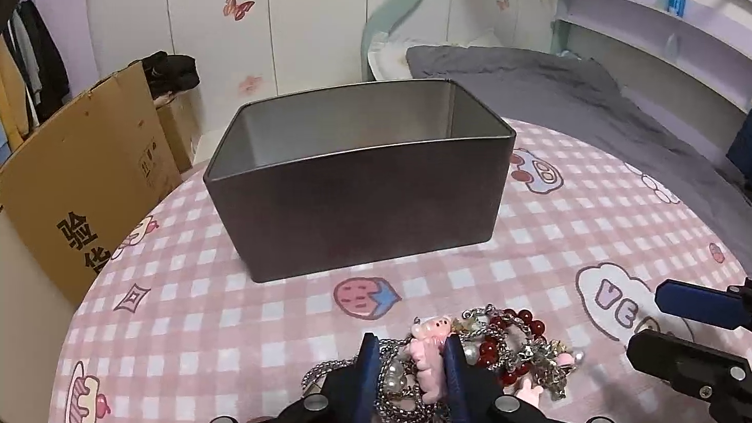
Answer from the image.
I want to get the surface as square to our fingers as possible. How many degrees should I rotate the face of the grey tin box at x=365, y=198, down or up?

Turn it 34 deg up.

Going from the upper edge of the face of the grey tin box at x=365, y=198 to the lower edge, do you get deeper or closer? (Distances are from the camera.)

Deeper.

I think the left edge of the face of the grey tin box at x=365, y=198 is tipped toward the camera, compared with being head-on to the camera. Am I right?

Yes.

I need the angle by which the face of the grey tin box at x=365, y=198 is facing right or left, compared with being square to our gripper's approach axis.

17 deg right.

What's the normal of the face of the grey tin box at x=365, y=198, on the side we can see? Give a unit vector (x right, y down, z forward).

x=0.17, y=0.62, z=-0.76

